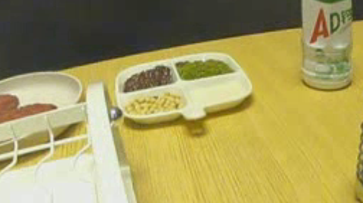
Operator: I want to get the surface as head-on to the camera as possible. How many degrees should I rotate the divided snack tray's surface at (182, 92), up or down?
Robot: Turn it 61° down.
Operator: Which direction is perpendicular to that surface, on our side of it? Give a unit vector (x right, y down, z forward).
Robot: x=-0.14, y=-0.85, z=-0.50
